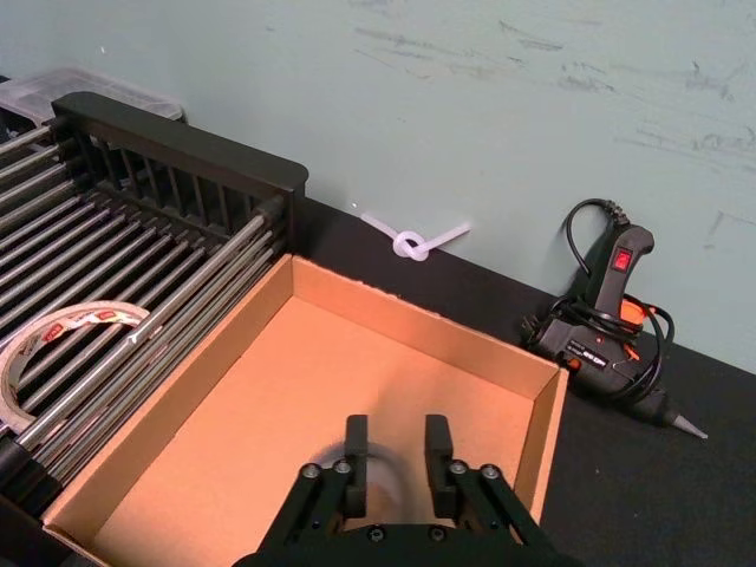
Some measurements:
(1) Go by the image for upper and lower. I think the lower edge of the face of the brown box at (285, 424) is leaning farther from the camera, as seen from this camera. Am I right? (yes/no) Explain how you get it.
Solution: Normal (right, down, forward): x=0.10, y=-0.69, z=-0.71
Result: no
